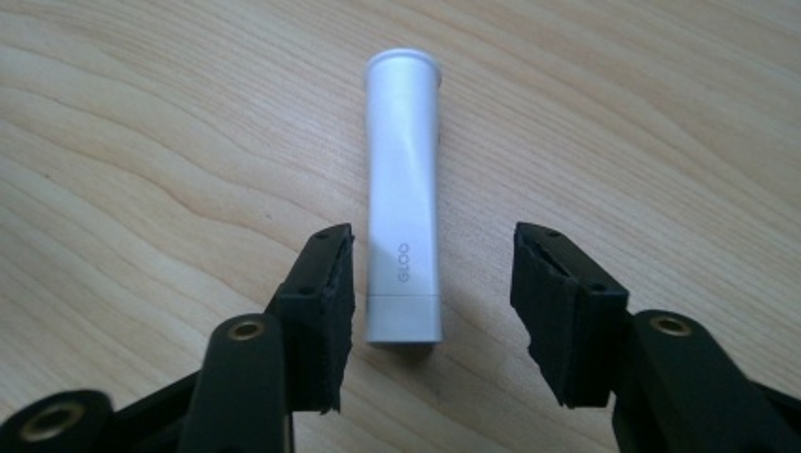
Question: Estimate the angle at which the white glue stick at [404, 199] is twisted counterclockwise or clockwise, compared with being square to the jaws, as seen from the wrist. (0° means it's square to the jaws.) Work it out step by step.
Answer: Ends: upper [402, 48]; lower [406, 344]
Axis, lower to upper (right, down, forward): [-0.01, -0.94, 0.33]
Fingers: [-0.01, -0.31, 0.95]
Result: 1 degree counterclockwise.

